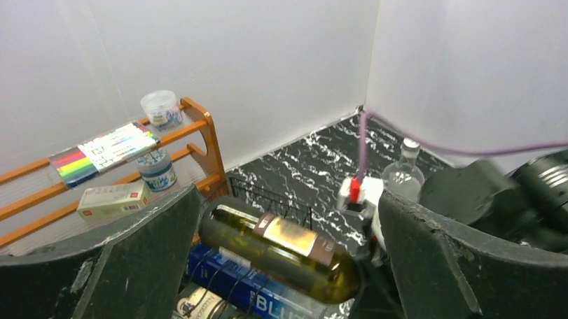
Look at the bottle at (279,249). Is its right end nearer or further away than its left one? Nearer
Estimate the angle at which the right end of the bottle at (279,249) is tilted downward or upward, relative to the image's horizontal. 27 degrees down
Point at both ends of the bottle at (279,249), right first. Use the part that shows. (358,290) and (205,211)
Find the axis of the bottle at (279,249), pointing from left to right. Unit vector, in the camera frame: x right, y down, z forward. x=0.89, y=0.39, z=-0.24
